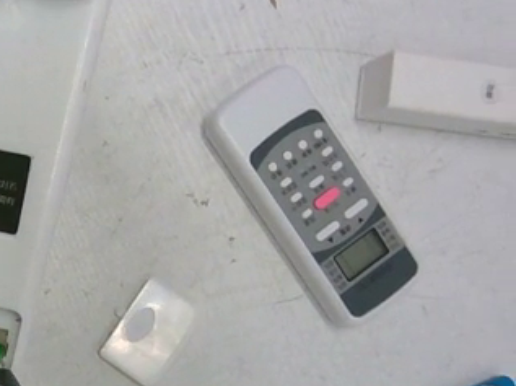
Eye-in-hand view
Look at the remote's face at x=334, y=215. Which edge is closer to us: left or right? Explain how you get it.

Normal (right, down, forward): x=0.47, y=-0.14, z=-0.87
Result: left

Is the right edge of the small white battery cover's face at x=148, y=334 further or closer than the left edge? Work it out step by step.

Normal (right, down, forward): x=0.42, y=-0.18, z=-0.89
Result: further

